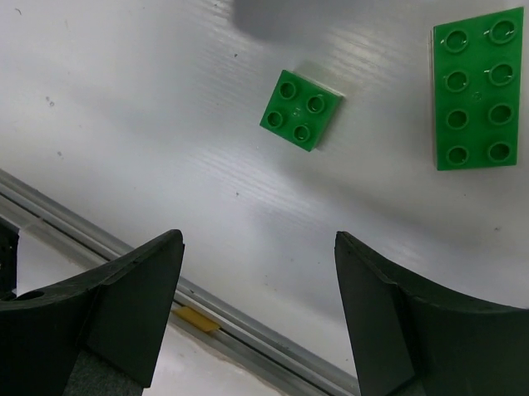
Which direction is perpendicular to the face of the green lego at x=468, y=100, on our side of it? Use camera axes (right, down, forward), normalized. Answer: (-0.36, 0.28, -0.89)
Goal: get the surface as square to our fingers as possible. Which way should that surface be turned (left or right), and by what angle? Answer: turn it right by 23°
